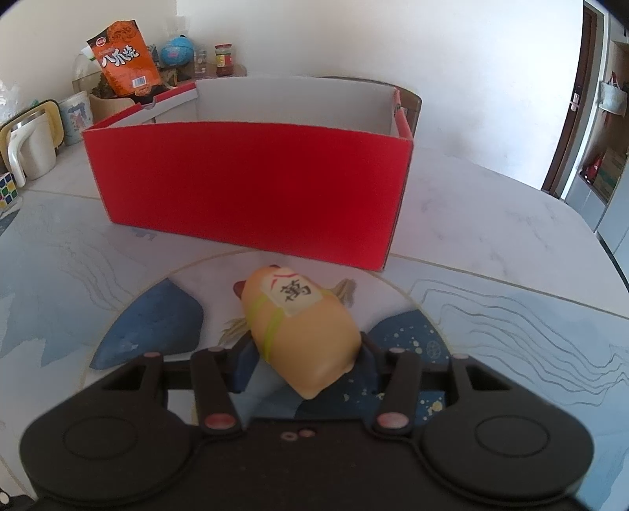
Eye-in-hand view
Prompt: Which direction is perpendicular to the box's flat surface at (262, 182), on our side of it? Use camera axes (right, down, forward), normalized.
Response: x=-0.22, y=0.69, z=-0.69

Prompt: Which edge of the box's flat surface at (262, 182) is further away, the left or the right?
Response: The left edge.

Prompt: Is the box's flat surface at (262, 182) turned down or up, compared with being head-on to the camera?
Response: Down.

